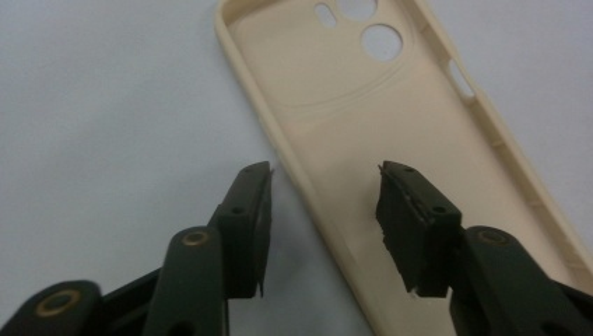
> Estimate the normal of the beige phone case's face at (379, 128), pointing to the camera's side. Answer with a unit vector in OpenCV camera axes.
[0.11, -0.20, -0.97]
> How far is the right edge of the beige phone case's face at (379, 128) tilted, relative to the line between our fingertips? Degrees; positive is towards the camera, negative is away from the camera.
-6
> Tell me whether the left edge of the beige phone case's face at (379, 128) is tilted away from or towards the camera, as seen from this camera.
Towards
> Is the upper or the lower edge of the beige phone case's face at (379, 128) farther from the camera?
Upper
